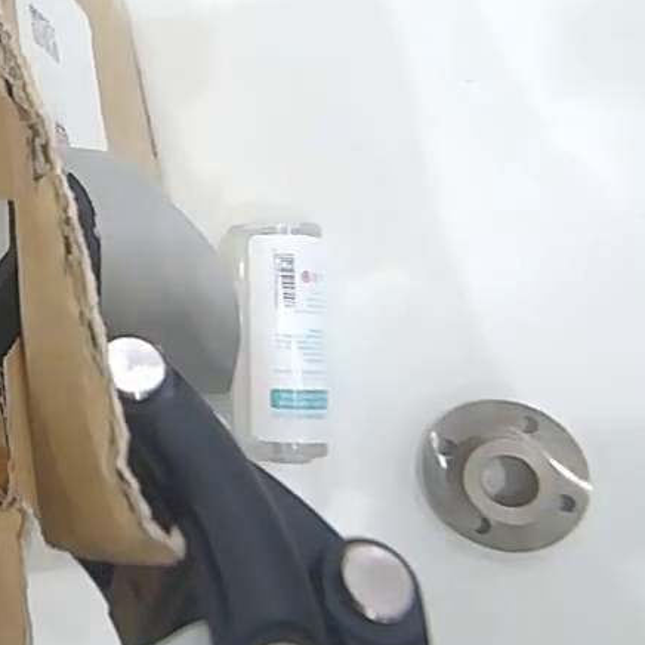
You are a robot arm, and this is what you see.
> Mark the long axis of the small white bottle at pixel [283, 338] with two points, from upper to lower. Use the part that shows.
[284, 221] and [281, 461]
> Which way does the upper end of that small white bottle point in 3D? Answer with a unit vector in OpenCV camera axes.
(0.02, -1.00, 0.02)
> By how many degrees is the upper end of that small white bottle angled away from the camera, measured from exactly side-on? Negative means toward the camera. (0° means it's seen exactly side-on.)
0
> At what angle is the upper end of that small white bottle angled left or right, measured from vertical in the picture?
Right by 1°
